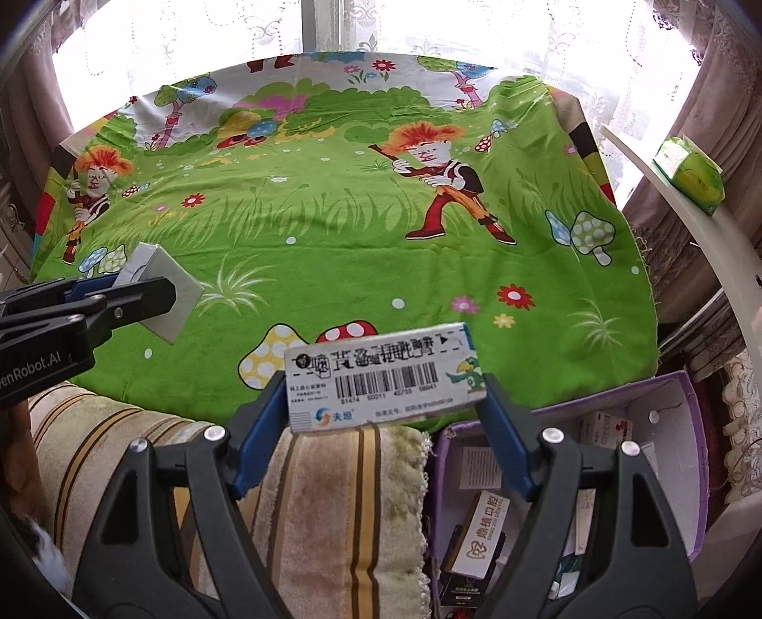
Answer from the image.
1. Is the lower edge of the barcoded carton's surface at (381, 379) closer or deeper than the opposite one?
closer
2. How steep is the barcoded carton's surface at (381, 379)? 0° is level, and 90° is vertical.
7°
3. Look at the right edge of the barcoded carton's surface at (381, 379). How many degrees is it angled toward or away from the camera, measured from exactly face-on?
away from the camera by 2°
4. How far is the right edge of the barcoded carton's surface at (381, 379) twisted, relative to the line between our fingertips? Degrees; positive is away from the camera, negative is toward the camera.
3
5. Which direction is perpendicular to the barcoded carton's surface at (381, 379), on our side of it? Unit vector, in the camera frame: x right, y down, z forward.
x=0.03, y=-0.45, z=-0.89
